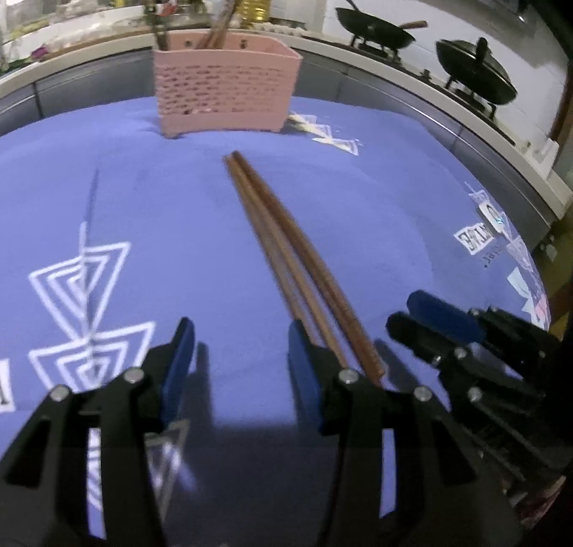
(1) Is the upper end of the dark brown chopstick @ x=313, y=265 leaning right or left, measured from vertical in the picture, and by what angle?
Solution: 33° left
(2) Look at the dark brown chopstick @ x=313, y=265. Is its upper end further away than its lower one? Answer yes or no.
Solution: yes
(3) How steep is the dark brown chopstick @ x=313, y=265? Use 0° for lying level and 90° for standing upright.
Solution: 1°
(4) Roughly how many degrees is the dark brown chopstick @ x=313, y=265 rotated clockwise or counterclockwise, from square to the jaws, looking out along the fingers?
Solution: 33° counterclockwise
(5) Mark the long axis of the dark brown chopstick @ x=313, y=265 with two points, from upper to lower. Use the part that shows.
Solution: x=233, y=152 and x=382, y=383
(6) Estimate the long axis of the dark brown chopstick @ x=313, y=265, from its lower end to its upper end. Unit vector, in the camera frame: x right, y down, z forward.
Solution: x=-0.48, y=-0.80, z=0.36
